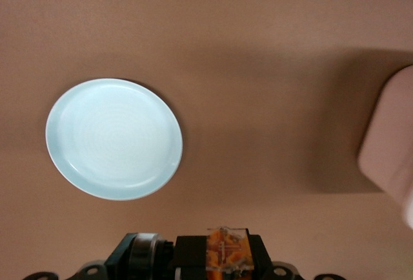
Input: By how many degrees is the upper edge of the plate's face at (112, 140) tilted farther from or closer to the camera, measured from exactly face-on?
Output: closer by 21 deg
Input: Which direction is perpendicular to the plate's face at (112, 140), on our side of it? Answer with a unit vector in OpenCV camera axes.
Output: x=0.14, y=0.35, z=-0.92
